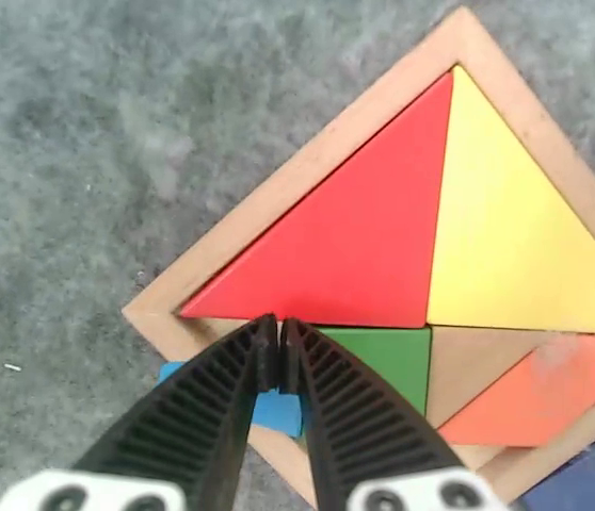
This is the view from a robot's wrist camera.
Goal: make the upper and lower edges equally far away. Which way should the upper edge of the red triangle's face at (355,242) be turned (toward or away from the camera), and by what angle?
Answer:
turn it away from the camera by 8 degrees
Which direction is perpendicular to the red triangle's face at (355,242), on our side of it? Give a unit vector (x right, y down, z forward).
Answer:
(-0.01, 0.17, -0.99)
